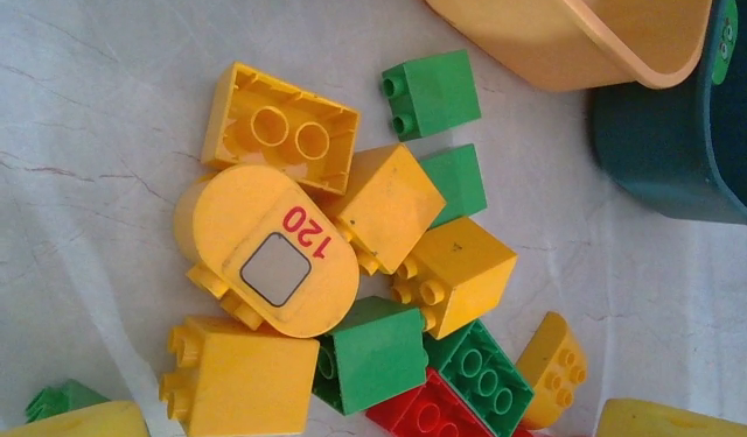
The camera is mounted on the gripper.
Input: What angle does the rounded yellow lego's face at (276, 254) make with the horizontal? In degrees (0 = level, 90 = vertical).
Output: 1 degree
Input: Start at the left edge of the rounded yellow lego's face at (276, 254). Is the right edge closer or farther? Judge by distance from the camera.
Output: farther
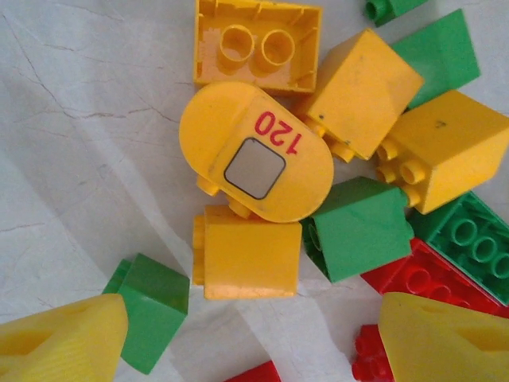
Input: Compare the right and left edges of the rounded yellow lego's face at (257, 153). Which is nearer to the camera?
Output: the left edge
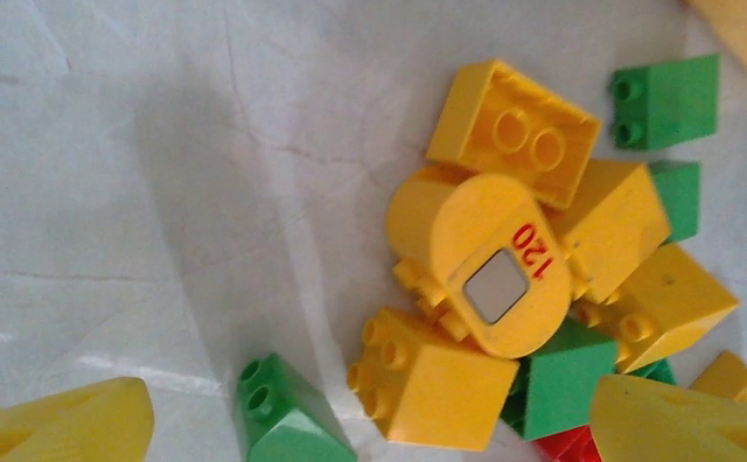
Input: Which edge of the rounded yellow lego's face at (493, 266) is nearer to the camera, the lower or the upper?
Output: the upper edge
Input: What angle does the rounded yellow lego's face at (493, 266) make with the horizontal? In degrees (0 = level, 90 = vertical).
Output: 1 degree
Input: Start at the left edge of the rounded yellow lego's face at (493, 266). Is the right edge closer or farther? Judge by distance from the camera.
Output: farther
